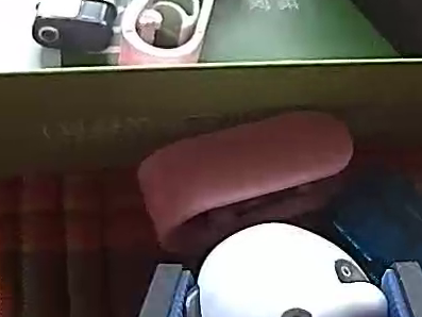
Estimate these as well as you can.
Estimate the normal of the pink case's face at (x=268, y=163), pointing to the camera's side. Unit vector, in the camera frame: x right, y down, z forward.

[0.07, -0.51, -0.86]

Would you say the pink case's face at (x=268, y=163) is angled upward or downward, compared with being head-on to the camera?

up

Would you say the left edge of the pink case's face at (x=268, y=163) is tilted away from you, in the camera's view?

no

